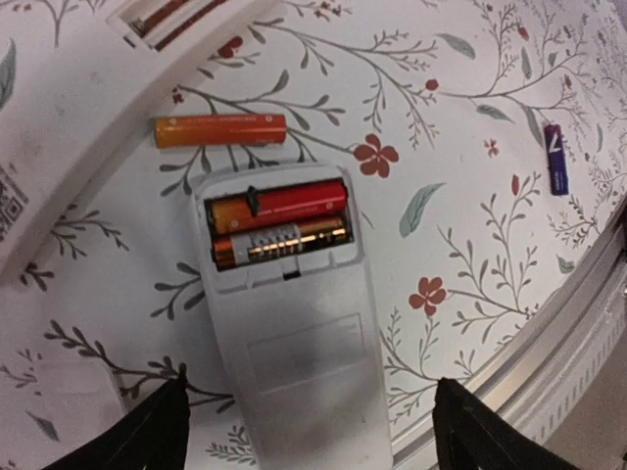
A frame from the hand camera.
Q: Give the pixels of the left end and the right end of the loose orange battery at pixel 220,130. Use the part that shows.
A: 154,134 and 287,129
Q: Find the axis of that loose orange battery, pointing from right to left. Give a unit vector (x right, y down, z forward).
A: (-0.95, 0.08, -0.31)
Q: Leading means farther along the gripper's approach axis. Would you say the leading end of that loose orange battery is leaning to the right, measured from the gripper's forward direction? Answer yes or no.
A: Yes
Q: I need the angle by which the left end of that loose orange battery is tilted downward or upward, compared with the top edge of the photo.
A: Down by 2 deg
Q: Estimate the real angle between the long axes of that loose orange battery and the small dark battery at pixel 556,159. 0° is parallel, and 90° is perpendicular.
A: 88 deg
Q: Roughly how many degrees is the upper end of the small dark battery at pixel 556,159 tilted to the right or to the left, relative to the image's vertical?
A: Left by 8 deg
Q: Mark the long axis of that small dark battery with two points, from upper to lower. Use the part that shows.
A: 550,123 and 560,196
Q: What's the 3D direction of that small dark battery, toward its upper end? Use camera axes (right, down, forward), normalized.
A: (-0.11, -0.99, -0.07)
